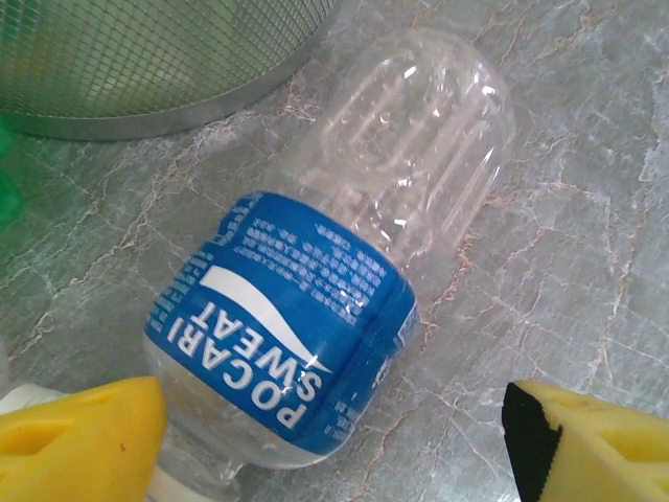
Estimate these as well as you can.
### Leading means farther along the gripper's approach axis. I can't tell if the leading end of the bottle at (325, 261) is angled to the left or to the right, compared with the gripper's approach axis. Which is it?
Right

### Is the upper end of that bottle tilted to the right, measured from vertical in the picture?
Yes

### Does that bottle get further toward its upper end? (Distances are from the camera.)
Yes

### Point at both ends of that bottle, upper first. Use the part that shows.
(472, 48) and (173, 481)

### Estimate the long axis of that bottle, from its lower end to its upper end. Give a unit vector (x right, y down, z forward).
(0.54, -0.78, 0.32)

